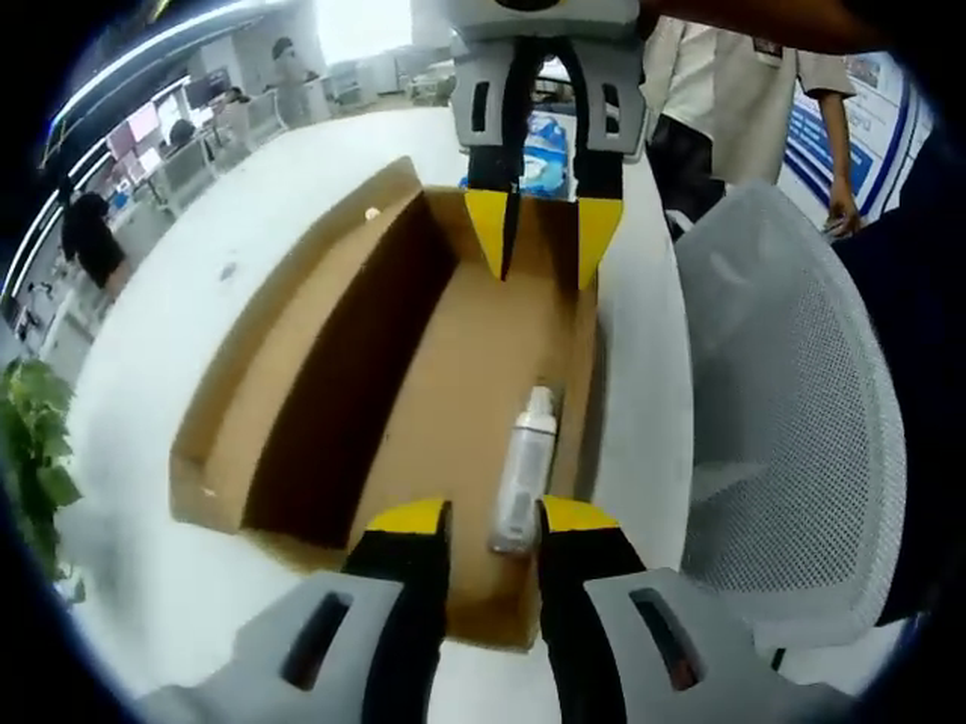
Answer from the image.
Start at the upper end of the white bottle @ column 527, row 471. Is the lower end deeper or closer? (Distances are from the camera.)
closer
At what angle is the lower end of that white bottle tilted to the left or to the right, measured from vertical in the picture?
14° left
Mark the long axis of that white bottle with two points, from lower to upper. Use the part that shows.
column 504, row 554 and column 546, row 387
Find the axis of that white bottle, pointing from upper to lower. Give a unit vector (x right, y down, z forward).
x=-0.28, y=0.83, z=-0.48
